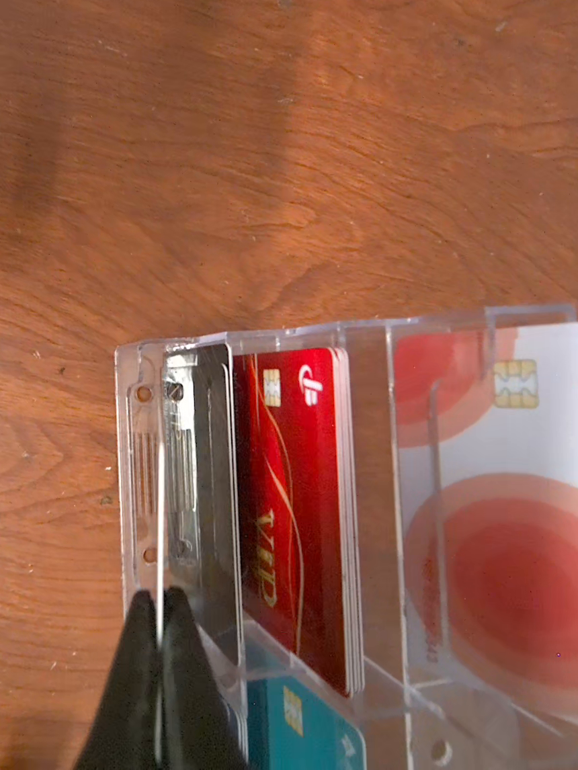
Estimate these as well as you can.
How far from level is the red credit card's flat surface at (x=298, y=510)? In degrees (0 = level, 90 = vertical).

76°

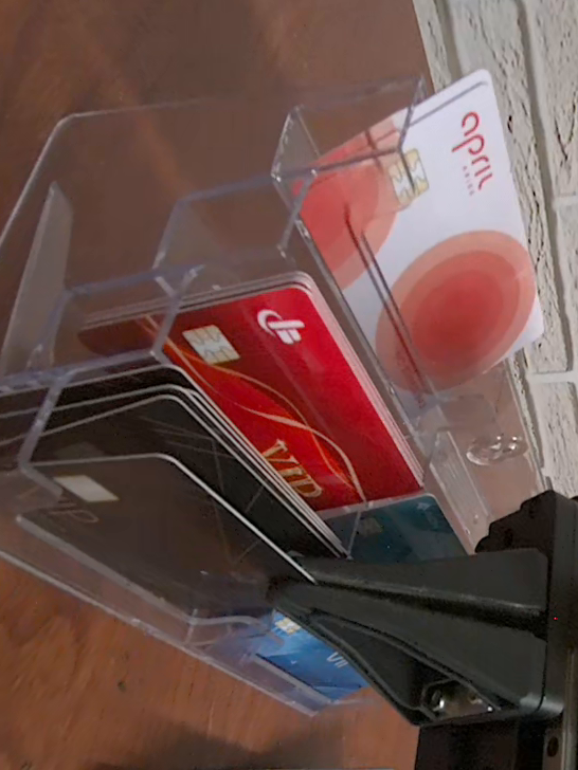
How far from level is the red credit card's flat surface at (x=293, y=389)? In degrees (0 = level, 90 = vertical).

74°

